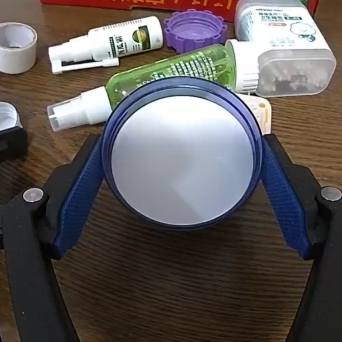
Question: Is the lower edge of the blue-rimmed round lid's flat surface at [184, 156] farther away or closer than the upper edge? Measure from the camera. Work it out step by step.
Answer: Normal (right, down, forward): (0.04, -0.16, -0.99)
Result: Closer.

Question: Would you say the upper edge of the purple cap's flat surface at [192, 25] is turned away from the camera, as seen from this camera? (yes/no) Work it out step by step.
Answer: Normal (right, down, forward): (-0.03, -0.44, -0.90)
Result: Yes.

